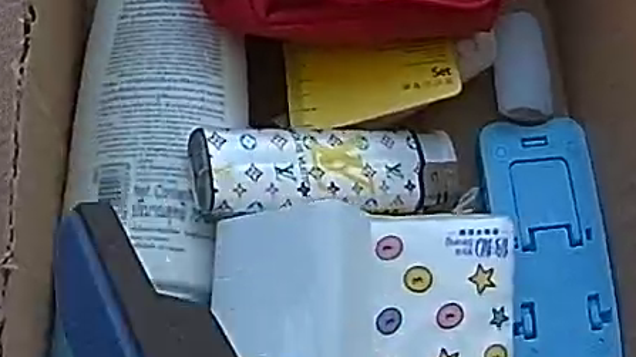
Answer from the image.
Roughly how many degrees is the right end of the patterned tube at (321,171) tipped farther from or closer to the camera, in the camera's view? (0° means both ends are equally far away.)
34° farther.
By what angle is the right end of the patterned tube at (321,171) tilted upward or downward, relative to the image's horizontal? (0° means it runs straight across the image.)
1° down.
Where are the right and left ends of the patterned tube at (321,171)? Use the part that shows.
(455,172) and (186,167)
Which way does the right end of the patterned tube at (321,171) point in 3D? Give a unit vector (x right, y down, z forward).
x=0.83, y=0.03, z=0.55
